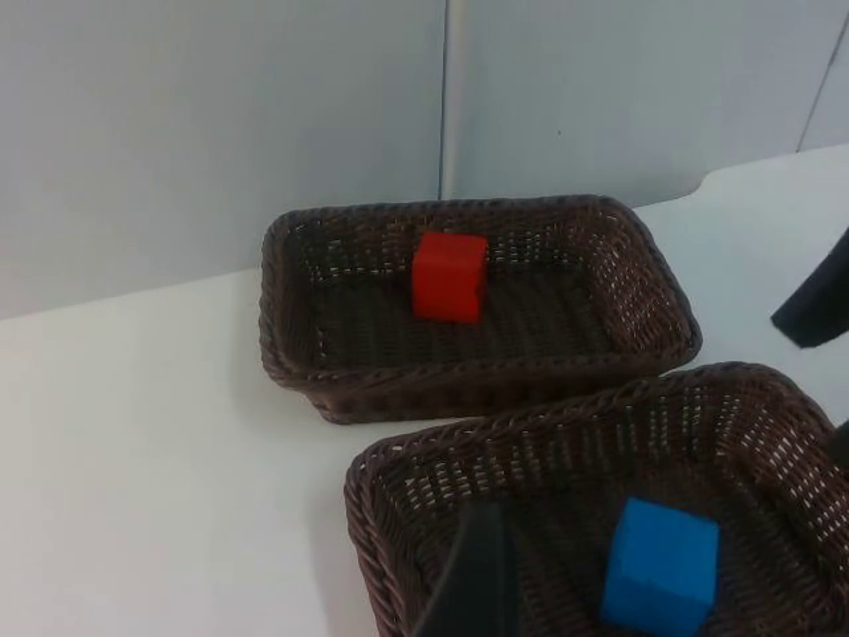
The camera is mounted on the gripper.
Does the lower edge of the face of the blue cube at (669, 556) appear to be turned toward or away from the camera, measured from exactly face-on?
toward the camera
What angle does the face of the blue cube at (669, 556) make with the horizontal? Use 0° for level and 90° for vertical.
3°
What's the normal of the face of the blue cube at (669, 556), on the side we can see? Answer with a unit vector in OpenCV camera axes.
x=0.03, y=-0.72, z=-0.69
